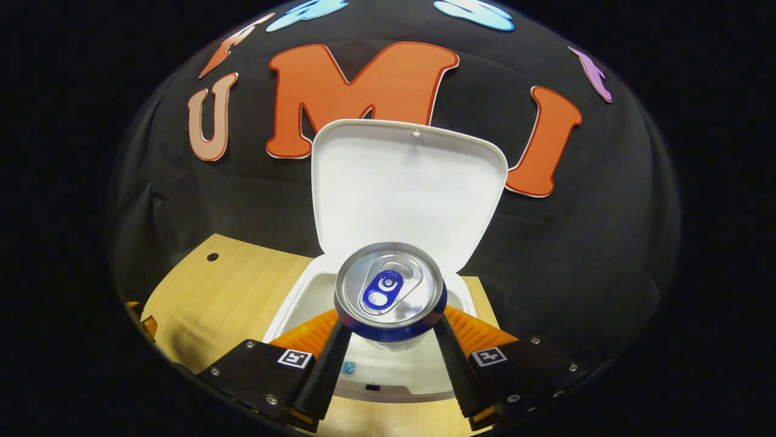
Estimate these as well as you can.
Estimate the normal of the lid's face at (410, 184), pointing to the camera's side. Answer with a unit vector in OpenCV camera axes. x=-0.12, y=0.51, z=-0.85
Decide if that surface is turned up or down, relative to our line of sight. Down
